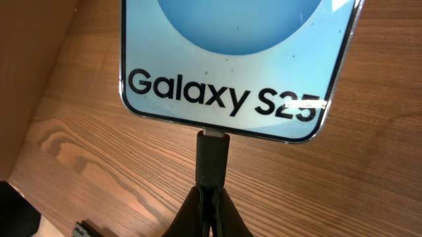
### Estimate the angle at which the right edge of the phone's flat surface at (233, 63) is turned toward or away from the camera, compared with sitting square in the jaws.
8 deg toward the camera

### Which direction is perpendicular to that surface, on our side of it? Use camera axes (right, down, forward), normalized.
(-0.13, 0.29, -0.95)

